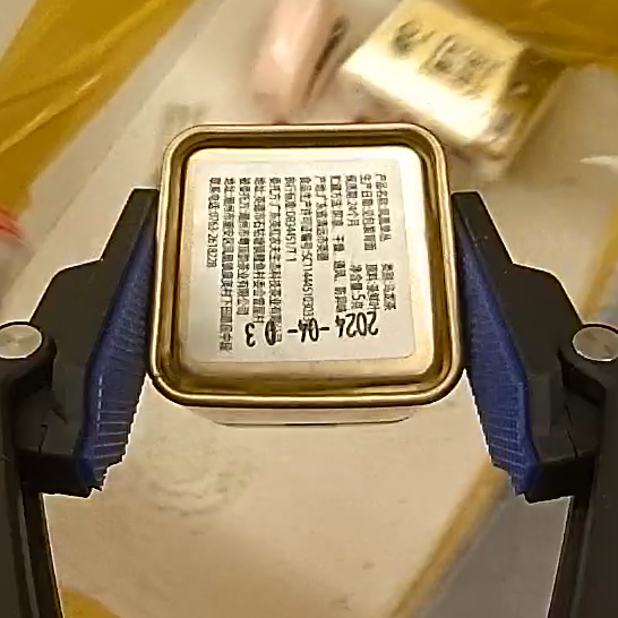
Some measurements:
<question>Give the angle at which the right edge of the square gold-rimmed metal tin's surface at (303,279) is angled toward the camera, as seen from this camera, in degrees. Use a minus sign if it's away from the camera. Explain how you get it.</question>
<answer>Normal (right, down, forward): (-0.07, -0.12, -0.99)
Result: 5</answer>
